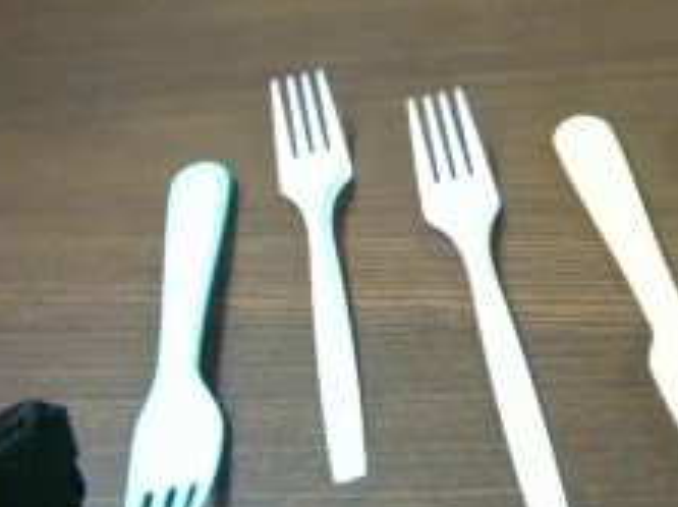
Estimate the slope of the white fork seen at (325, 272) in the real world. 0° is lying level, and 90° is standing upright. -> 1 degree
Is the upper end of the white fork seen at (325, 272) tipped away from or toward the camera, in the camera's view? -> Away
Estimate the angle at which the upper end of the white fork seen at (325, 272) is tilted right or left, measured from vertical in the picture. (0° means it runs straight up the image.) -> Left by 7 degrees
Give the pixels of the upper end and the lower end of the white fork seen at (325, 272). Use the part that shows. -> (302, 74) and (351, 480)
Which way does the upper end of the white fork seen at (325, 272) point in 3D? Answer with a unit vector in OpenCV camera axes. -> (-0.11, -0.70, 0.70)
